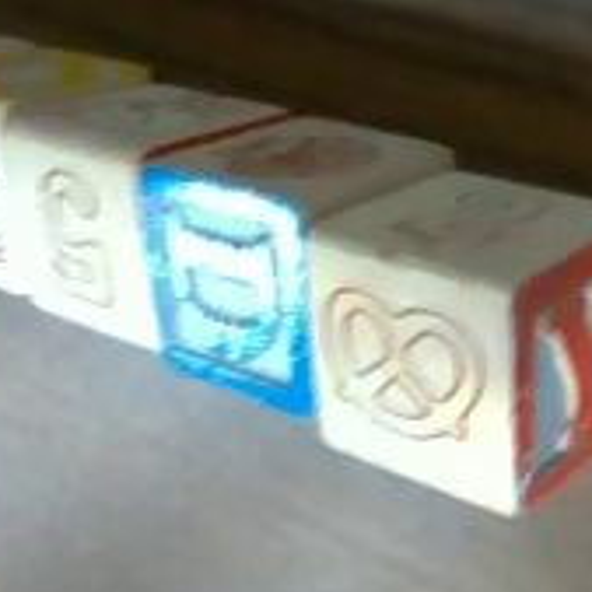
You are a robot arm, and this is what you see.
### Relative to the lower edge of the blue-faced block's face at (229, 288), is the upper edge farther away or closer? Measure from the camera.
closer

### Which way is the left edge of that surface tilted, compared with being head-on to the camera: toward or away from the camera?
away from the camera

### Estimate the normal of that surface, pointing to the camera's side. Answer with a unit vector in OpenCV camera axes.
x=-0.71, y=0.31, z=-0.63

